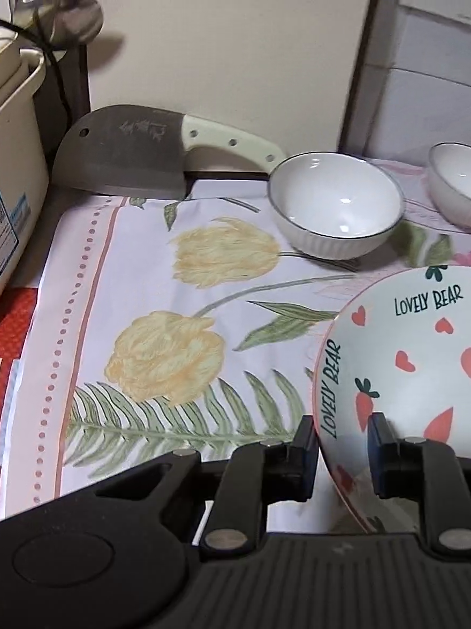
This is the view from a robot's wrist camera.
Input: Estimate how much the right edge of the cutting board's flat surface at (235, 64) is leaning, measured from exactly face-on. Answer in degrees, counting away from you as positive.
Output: -5
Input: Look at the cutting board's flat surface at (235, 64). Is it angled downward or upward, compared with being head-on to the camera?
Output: downward
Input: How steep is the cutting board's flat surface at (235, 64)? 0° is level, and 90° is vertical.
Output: 79 deg
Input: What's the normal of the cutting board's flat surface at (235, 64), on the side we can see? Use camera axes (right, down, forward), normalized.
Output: [-0.04, 0.72, -0.69]
